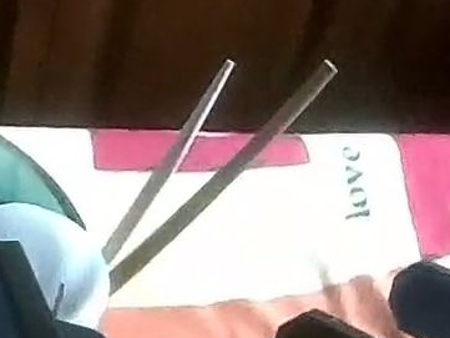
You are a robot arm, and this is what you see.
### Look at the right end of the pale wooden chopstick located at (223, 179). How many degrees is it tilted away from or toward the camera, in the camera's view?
8 degrees toward the camera

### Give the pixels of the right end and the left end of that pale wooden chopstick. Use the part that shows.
(332, 64) and (106, 287)

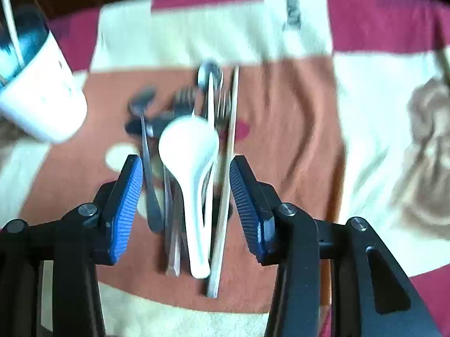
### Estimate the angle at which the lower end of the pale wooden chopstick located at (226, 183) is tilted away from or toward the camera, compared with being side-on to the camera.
25 degrees toward the camera

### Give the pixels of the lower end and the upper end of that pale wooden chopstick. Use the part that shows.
(209, 297) and (235, 66)

